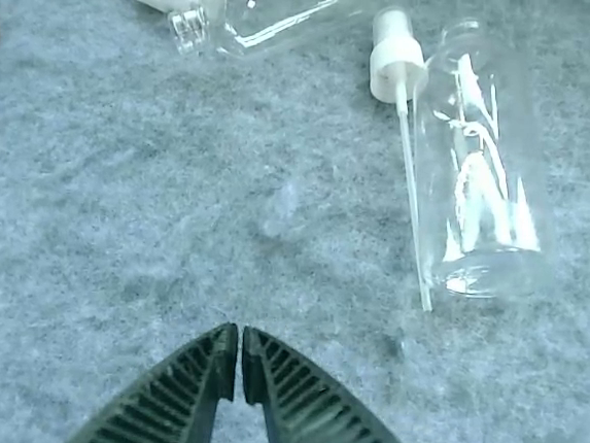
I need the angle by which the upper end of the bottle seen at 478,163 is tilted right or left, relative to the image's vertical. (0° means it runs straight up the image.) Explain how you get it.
Ends: upper 462,20; lower 492,297
Result: 6 degrees left.
